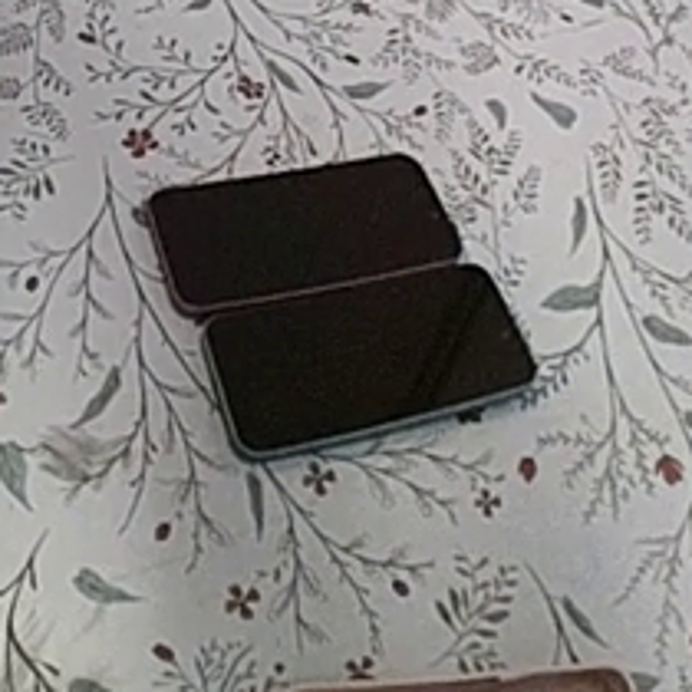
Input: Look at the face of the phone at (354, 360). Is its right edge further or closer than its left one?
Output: further
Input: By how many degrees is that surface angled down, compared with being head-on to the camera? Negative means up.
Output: -34
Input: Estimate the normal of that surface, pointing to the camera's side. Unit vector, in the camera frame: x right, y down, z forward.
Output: (0.28, -0.54, -0.79)
